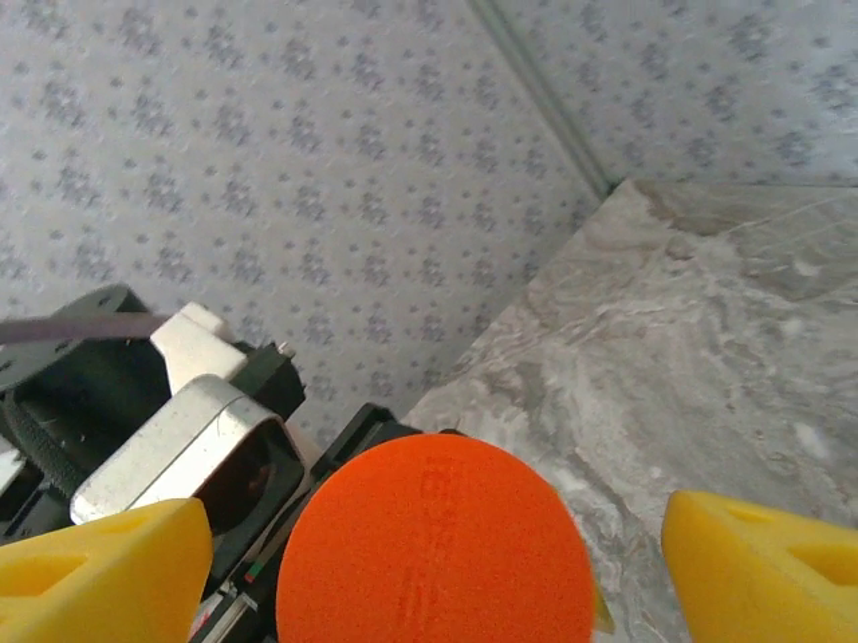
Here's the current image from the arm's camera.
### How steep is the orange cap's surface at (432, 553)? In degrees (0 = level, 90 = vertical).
39°

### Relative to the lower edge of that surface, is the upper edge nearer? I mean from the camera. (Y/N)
N

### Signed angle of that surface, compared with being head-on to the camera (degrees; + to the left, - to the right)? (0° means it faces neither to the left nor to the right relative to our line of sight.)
5

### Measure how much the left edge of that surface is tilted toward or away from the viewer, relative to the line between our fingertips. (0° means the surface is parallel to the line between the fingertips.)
4° away from the viewer

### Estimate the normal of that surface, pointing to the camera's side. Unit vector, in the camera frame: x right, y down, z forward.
x=-0.09, y=-0.57, z=-0.81

